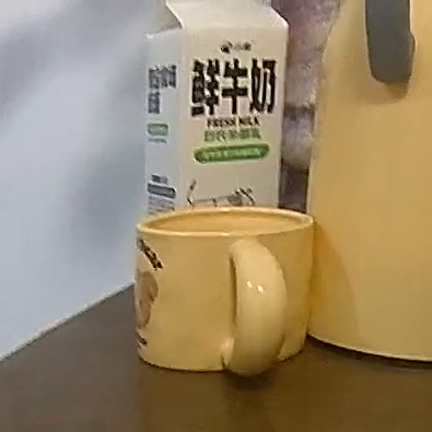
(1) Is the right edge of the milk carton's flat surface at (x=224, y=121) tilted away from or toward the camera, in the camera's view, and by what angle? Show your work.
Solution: Normal (right, down, forward): x=0.37, y=0.11, z=-0.92
Result: 22° away
